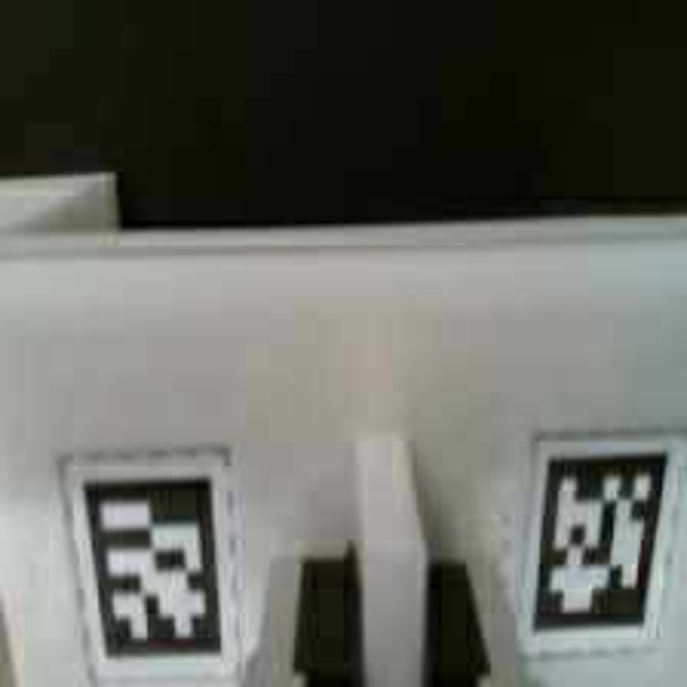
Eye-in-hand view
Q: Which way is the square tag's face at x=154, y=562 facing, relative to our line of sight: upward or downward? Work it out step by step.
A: Normal (right, down, forward): [0.01, 0.35, -0.94]
Result: down
